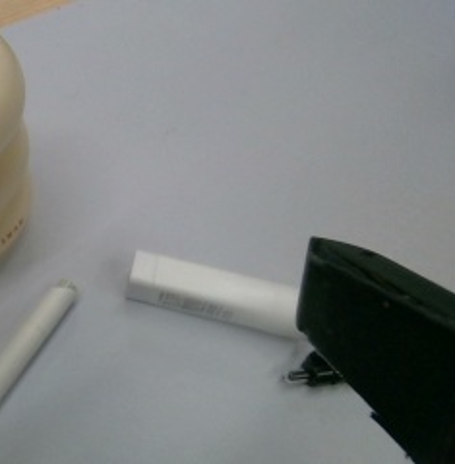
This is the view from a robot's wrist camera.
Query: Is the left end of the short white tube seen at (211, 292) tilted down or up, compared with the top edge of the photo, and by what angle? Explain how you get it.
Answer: Ends: left (129, 271); right (305, 316)
Result: Up by 14°
